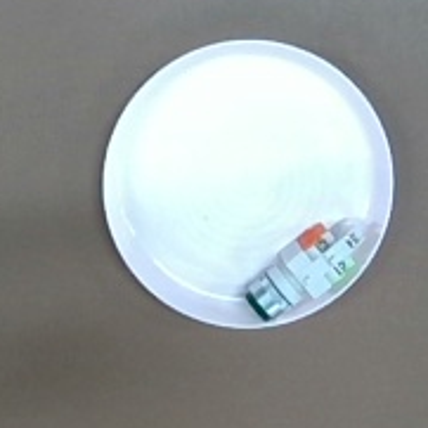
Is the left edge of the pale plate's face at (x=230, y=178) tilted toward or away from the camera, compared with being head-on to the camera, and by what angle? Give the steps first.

Normal (right, down, forward): (0.05, 0.16, -0.99)
Result: Toward the camera by 4 degrees

